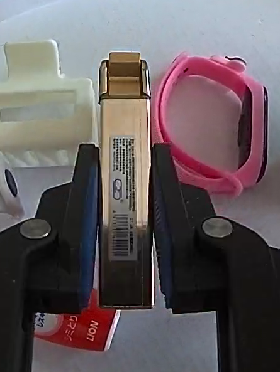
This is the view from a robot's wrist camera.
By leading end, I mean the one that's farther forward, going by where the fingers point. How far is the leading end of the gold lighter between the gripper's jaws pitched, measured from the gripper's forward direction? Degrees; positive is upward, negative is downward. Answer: 45
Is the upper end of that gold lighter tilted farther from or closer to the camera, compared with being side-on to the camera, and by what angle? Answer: farther by 13 deg
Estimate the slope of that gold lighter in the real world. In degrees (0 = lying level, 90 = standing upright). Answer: 3 deg
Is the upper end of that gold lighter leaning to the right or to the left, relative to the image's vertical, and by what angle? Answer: left by 1 deg
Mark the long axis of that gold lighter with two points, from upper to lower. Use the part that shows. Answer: (123, 52) and (127, 308)
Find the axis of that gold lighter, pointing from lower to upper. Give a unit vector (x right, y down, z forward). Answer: (-0.03, -0.98, 0.19)
